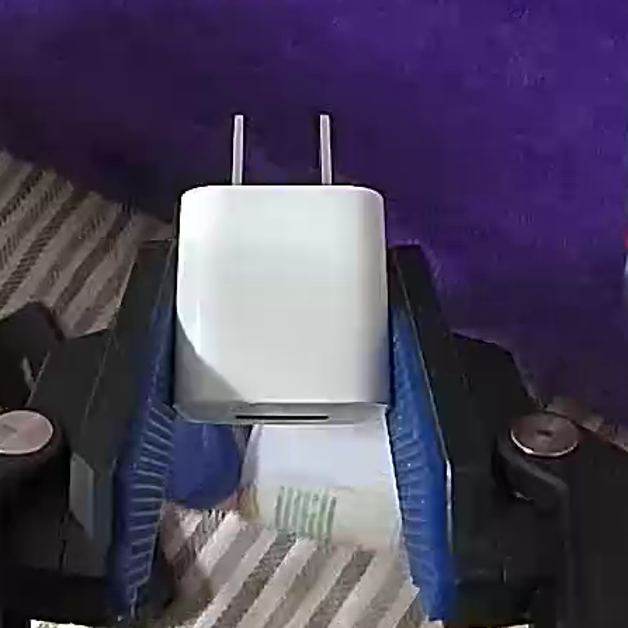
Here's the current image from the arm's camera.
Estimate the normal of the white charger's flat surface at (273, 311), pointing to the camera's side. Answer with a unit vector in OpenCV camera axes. [-0.05, -0.13, -0.99]
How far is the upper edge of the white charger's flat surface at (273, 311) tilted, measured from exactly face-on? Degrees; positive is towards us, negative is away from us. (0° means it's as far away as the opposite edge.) -7
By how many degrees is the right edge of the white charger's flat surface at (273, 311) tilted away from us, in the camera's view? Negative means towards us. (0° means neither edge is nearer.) -6
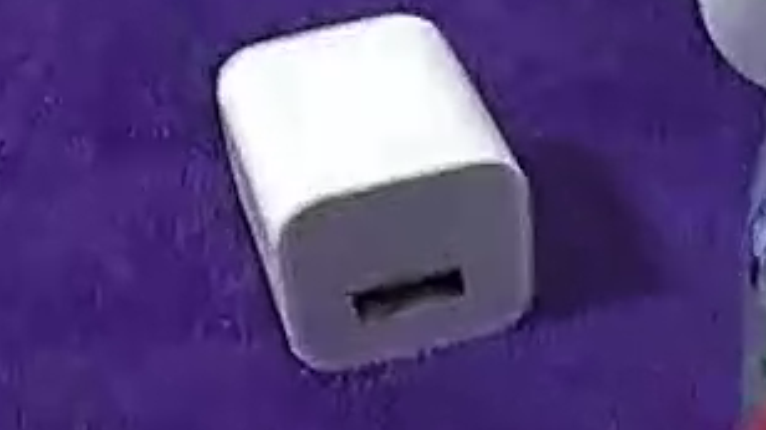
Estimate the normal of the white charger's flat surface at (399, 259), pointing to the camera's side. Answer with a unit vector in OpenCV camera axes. [0.26, 0.60, -0.76]
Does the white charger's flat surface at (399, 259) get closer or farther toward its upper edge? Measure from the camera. closer
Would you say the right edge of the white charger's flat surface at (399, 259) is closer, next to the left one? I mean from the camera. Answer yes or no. no
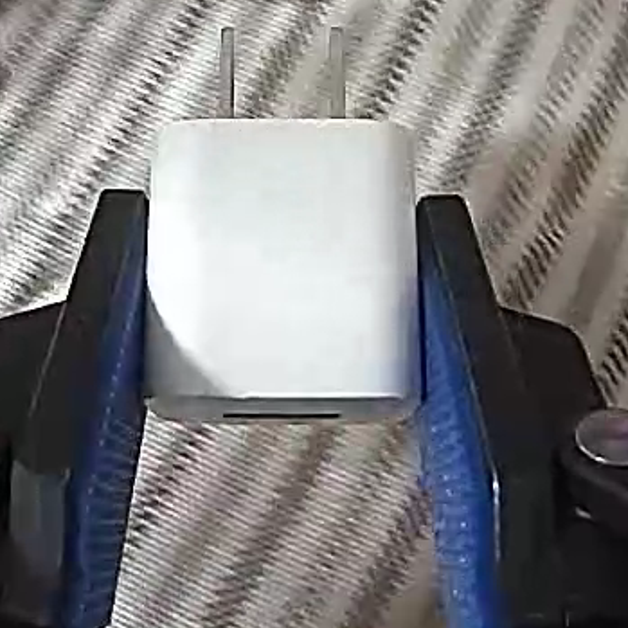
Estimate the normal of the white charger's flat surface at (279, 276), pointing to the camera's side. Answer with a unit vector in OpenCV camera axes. [0.02, -0.19, -0.98]
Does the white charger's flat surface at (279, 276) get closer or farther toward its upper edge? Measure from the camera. farther
